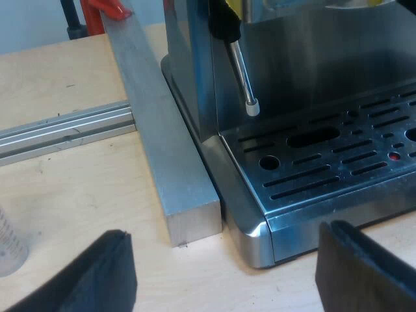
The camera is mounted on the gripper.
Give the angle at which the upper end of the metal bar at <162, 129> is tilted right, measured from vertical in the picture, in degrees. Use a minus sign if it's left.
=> -21
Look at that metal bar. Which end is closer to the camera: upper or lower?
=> lower
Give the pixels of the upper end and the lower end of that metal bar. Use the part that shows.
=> <116, 9> and <204, 238>
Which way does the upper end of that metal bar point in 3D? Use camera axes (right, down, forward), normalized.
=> x=-0.31, y=-0.65, z=0.69
